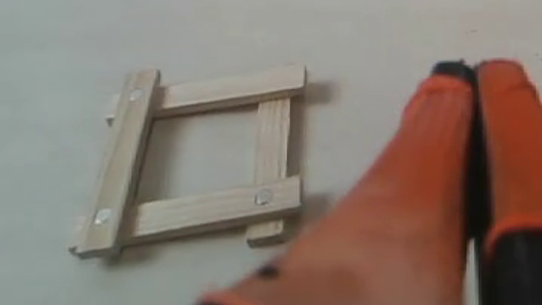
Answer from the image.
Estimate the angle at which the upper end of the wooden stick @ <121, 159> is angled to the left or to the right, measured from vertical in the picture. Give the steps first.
Ends: upper <146, 68>; lower <94, 258>
Result: Right by 15 degrees.
